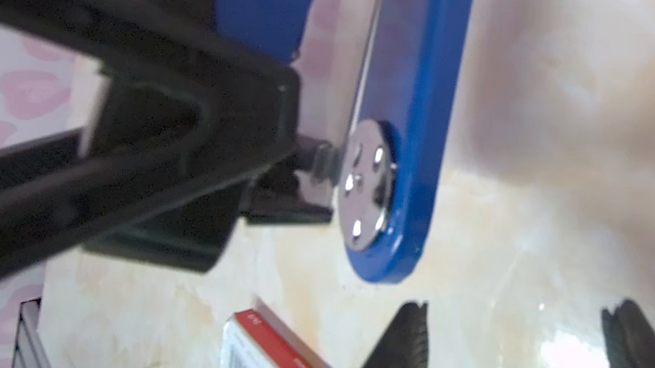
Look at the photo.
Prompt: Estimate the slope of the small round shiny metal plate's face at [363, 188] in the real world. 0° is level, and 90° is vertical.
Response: 12°

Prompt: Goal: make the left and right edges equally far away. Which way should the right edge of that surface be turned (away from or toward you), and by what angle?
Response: turn it 63° away from me

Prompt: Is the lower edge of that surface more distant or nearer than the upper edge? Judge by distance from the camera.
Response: nearer

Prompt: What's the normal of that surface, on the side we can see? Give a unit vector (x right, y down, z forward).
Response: (-0.92, -0.10, -0.39)

